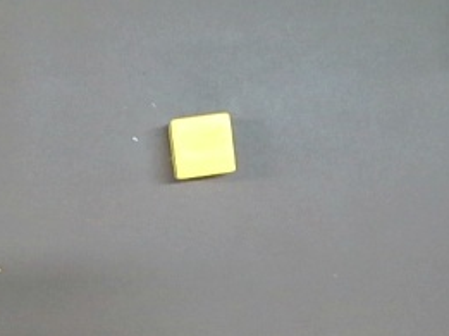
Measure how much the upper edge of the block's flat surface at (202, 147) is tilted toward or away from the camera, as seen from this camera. Away by 3°.
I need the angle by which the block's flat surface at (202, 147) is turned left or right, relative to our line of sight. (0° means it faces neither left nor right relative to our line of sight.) Right by 2°.
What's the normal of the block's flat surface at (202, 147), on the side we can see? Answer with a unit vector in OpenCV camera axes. x=0.07, y=-0.02, z=-1.00
